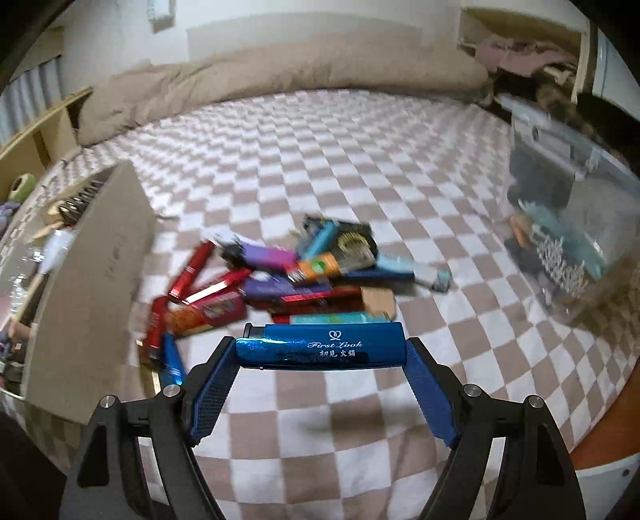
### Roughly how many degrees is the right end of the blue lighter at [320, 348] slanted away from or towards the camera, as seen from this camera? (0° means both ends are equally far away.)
1° towards the camera

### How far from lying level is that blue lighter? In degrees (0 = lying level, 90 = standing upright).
1°

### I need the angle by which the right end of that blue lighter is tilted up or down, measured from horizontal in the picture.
0°

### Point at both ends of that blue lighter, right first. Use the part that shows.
[405, 344] and [235, 345]

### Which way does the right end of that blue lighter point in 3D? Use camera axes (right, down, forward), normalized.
[1.00, -0.01, -0.02]

